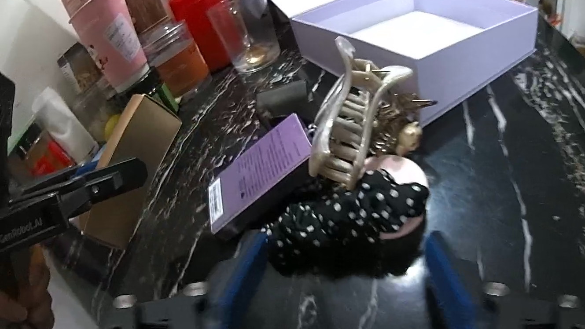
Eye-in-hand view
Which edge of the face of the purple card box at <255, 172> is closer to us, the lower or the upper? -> lower
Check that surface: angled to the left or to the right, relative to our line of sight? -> left
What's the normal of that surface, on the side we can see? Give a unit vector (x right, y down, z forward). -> (-0.58, -0.51, -0.63)
